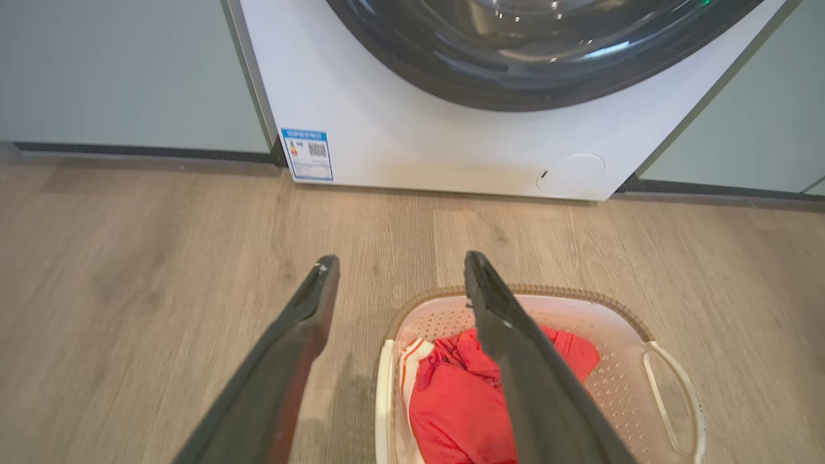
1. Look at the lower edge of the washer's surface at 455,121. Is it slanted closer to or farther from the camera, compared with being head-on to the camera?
Farther from the camera
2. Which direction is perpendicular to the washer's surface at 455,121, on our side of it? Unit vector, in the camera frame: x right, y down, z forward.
[0.00, 0.86, -0.52]
